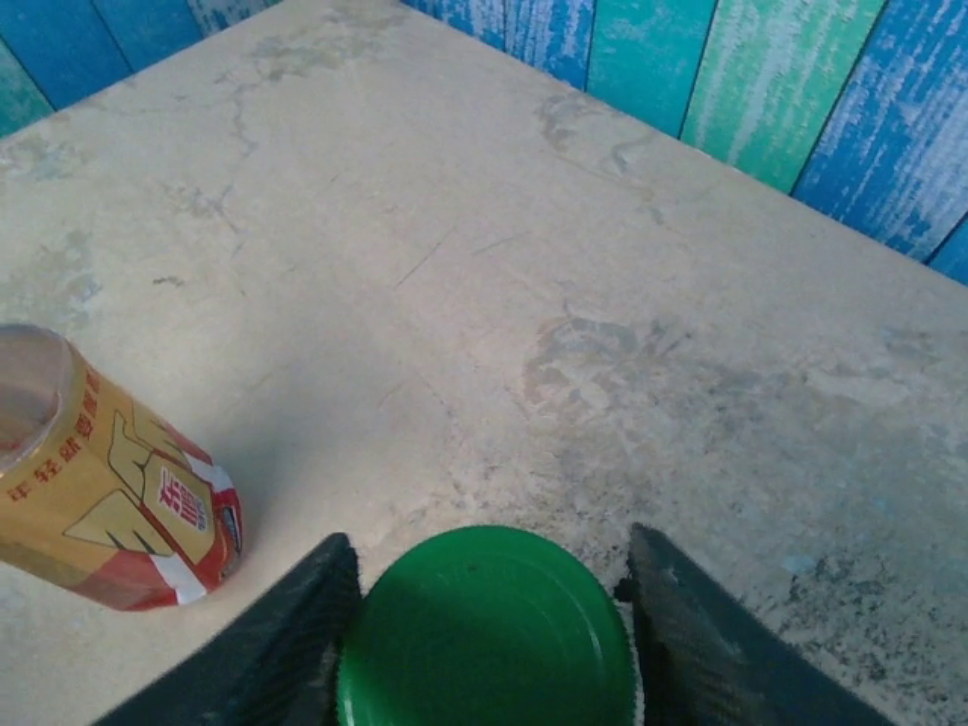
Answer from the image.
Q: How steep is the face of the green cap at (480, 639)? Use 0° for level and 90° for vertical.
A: 2°
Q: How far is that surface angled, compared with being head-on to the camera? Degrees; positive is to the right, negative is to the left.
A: -3
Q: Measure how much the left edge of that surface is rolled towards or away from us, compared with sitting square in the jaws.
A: away by 1°
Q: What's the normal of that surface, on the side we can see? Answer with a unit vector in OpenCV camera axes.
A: x=-0.04, y=-0.51, z=-0.86
